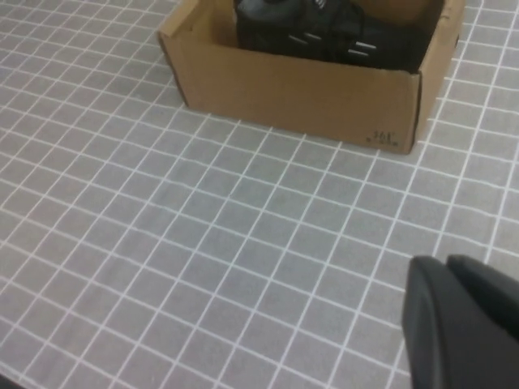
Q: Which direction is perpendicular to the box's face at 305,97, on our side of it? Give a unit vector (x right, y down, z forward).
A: (-0.40, 0.81, -0.43)
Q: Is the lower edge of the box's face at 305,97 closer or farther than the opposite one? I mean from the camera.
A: Farther.
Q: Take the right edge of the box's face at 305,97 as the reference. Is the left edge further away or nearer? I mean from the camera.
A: Further away.
